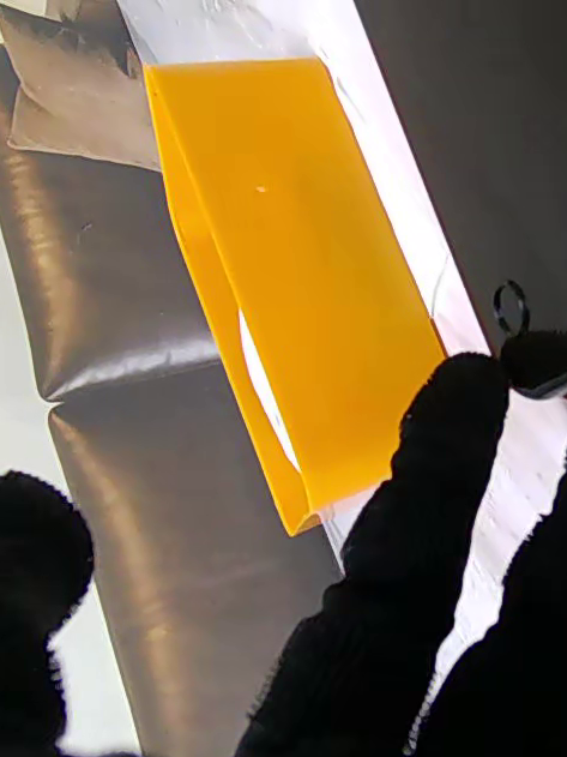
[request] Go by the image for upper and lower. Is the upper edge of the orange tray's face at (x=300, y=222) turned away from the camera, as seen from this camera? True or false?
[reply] True.
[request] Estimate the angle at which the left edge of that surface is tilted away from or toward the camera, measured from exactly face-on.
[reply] 10 deg toward.
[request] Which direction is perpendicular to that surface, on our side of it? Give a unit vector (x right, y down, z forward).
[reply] (0.11, -0.36, -0.93)
